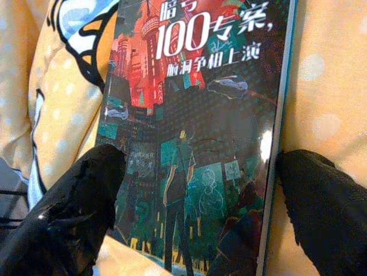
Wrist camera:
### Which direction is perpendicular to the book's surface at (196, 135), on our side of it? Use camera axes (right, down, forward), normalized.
[-0.65, -0.16, -0.74]

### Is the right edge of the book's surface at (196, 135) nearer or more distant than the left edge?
nearer

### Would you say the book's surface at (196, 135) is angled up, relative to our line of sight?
yes

